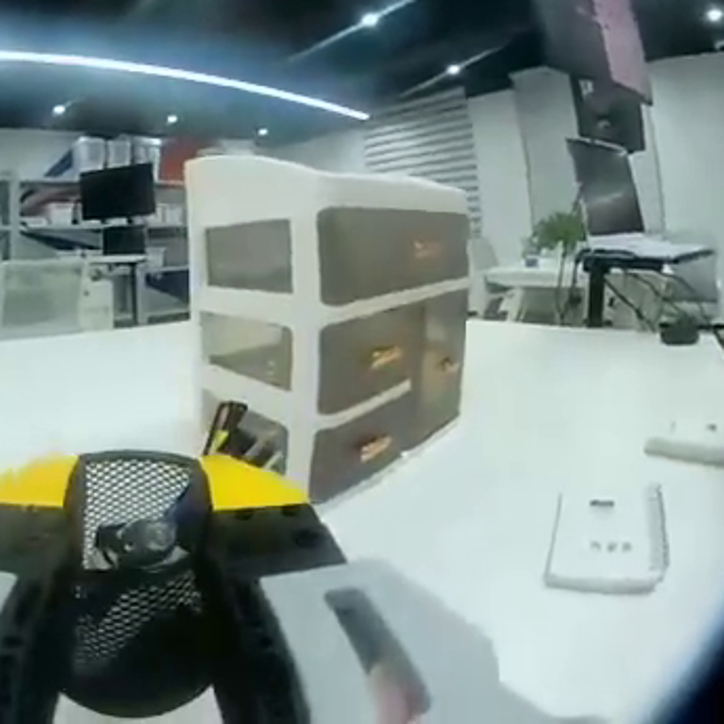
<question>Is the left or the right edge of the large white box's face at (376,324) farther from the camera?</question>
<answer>Right.</answer>
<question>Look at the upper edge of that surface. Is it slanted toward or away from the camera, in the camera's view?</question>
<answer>Toward.</answer>
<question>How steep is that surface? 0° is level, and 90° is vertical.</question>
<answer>90 degrees.</answer>
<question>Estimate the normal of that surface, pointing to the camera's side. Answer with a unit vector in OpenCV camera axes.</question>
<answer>x=0.79, y=0.18, z=-0.59</answer>
